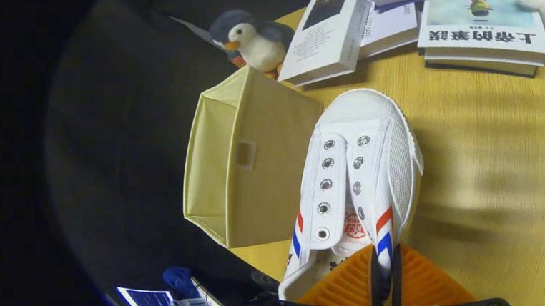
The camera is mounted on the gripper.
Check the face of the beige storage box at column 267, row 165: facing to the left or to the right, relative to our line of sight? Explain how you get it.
Normal (right, down, forward): [0.66, -0.01, -0.75]
Result: Right
